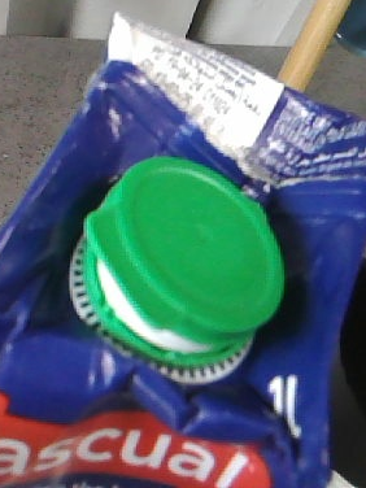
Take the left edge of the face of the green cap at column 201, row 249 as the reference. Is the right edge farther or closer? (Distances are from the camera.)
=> farther
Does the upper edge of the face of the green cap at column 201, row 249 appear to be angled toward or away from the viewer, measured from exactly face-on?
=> away
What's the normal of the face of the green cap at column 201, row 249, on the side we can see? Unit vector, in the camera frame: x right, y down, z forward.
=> [0.45, -0.56, -0.69]
